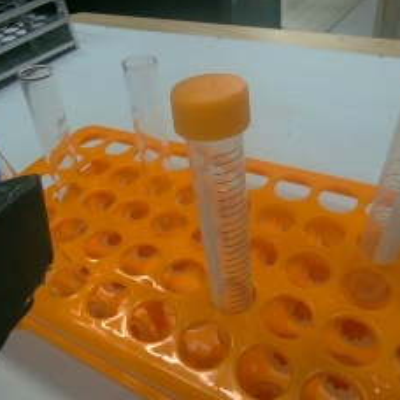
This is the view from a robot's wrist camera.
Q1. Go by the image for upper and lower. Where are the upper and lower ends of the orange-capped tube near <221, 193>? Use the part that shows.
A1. <208, 74> and <234, 313>

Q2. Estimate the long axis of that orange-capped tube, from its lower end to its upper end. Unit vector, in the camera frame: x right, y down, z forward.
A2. x=-0.12, y=-0.77, z=-0.63

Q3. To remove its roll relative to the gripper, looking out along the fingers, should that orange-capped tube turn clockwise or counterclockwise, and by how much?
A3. Turn it 7° clockwise

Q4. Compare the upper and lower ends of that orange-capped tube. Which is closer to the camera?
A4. The upper end

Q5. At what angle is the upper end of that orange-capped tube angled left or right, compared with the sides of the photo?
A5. 6° left

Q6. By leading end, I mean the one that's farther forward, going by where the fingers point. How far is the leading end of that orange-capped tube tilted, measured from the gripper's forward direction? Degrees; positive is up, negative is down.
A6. -70

